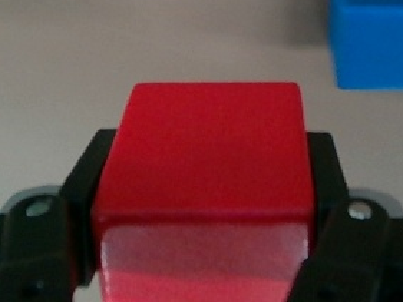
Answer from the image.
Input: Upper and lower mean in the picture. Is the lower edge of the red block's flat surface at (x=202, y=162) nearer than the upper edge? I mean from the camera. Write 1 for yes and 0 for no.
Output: 1
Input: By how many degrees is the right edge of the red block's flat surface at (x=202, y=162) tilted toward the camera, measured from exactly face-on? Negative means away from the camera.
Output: 3
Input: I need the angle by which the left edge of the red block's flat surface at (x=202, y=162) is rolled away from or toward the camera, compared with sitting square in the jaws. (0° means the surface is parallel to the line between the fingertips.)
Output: 1 deg toward the camera
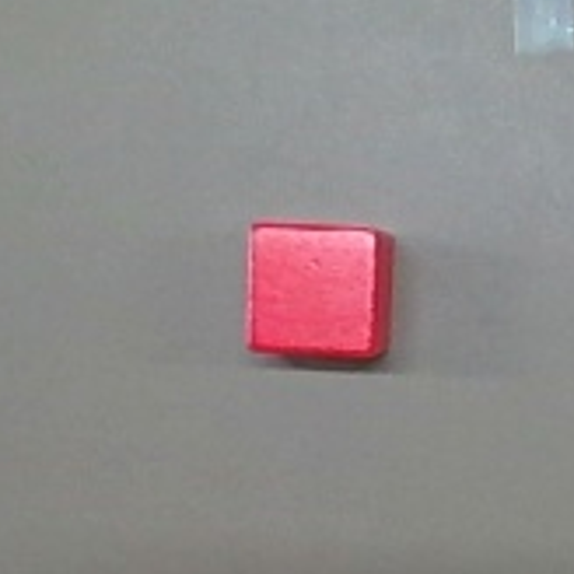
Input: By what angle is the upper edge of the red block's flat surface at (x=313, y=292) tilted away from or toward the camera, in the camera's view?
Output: 2 deg toward the camera
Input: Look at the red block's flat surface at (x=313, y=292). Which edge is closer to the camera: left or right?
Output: the right edge
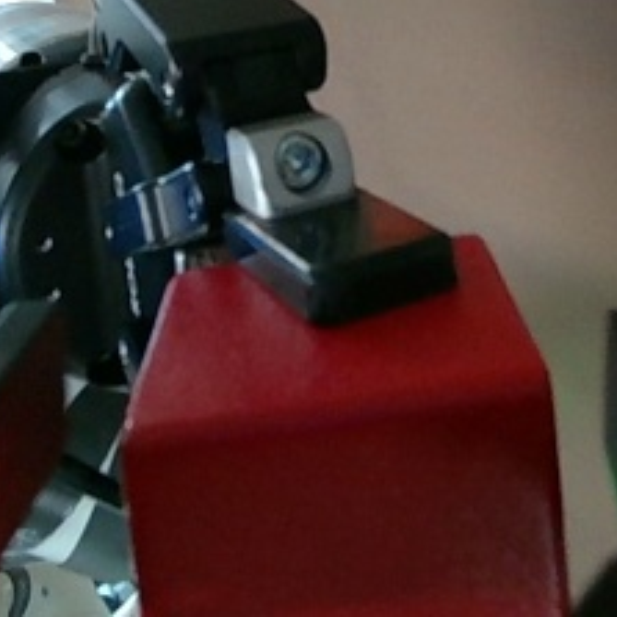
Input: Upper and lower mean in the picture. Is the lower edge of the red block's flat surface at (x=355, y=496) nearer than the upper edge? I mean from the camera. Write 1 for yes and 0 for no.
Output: 0
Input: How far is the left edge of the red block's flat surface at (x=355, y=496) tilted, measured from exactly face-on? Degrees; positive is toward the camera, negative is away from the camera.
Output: 0
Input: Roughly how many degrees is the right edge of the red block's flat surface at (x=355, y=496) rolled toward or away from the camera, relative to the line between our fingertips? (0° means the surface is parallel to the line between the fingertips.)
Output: 2 deg away from the camera
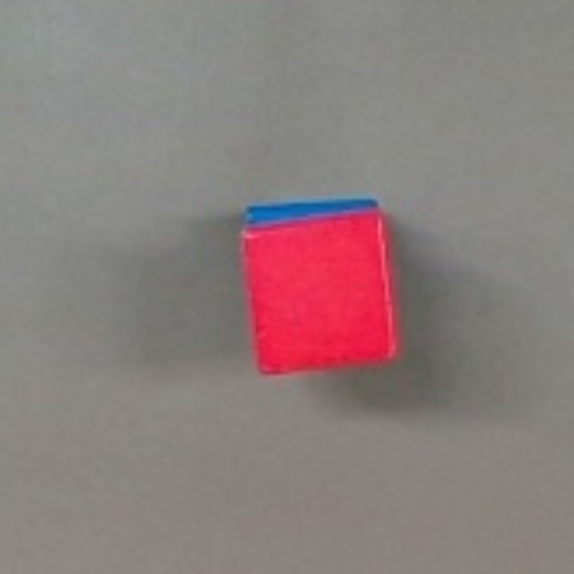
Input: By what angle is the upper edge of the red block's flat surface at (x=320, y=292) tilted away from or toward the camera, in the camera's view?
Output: 2 deg away from the camera
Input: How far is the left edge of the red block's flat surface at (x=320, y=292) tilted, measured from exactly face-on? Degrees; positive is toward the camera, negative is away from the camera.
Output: -1
